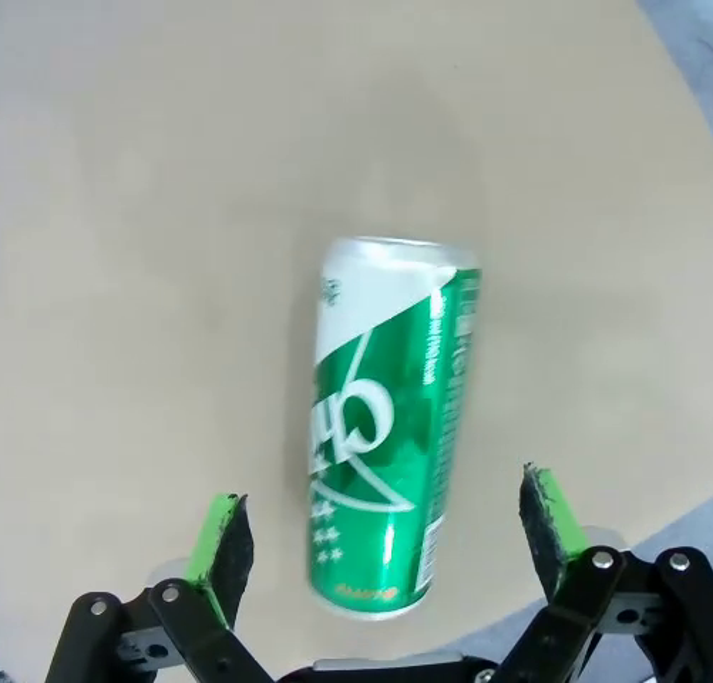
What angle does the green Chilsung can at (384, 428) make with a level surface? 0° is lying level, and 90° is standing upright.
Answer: 0°
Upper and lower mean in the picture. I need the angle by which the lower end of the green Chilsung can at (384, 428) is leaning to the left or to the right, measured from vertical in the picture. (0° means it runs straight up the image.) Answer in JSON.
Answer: {"direction": "left", "degrees": 6}
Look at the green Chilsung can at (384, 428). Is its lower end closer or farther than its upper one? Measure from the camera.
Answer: farther
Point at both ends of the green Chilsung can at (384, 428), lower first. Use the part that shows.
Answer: (365, 617) and (403, 239)
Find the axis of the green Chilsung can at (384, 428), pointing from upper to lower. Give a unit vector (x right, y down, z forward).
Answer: x=-0.08, y=0.97, z=0.21
